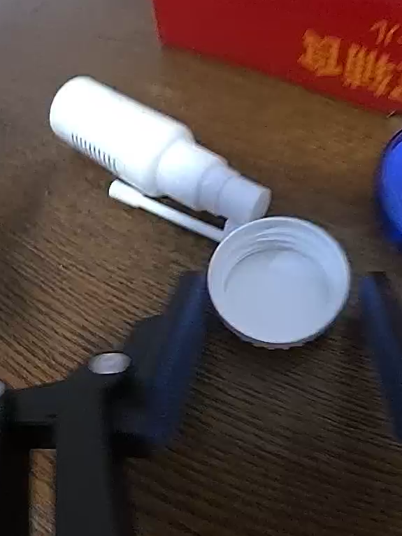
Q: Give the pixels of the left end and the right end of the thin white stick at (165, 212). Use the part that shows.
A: (109, 187) and (222, 237)
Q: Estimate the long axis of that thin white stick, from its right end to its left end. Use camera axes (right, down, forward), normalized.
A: (-0.86, -0.39, 0.32)
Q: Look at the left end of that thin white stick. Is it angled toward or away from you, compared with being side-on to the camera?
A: away from me
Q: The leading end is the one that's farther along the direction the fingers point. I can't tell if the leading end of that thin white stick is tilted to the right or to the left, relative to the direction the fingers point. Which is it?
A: to the left
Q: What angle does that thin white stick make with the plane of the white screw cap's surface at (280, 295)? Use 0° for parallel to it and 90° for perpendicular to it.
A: 2°
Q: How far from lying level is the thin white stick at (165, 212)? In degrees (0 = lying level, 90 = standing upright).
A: 0°
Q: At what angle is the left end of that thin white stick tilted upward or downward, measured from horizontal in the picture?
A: 24° upward
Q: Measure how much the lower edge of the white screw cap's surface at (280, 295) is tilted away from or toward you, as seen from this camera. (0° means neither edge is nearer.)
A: 20° toward me
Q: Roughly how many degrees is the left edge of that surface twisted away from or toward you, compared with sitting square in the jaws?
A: 2° away from me
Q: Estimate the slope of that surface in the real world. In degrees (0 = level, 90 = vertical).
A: 5°
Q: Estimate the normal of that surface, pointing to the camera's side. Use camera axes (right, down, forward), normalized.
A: (-0.19, -0.41, -0.89)
